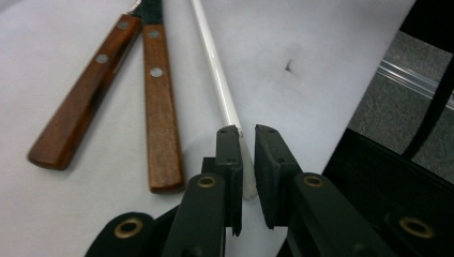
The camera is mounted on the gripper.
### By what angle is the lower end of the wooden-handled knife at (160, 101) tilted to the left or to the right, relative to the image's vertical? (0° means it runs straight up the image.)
5° to the right

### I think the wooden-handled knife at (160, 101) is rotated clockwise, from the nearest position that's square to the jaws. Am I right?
No

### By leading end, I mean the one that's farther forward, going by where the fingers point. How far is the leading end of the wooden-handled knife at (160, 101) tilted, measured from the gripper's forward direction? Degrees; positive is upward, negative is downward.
50

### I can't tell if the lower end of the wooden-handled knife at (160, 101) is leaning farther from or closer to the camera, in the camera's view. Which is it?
Closer to the camera

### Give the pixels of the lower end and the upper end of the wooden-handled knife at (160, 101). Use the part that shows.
(168, 192) and (151, 0)

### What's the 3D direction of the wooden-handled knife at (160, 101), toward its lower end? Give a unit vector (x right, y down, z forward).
[0.19, 0.90, -0.38]

